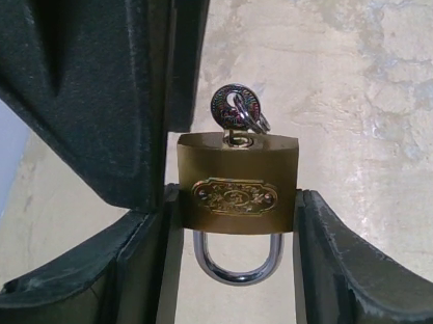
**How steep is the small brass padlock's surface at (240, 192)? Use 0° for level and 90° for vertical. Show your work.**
Normal (right, down, forward): (-0.16, 0.43, -0.89)
Up: (-0.65, -0.36, -0.67)
Result: 57 degrees

